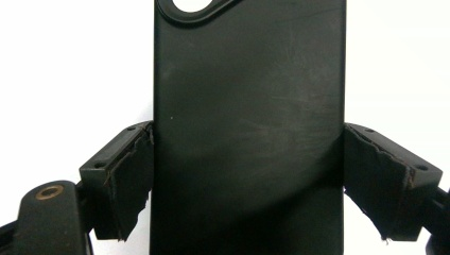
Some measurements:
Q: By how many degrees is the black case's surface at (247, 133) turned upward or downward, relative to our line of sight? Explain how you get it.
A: Normal (right, down, forward): x=0.01, y=0.07, z=-1.00
Result: downward by 6 deg
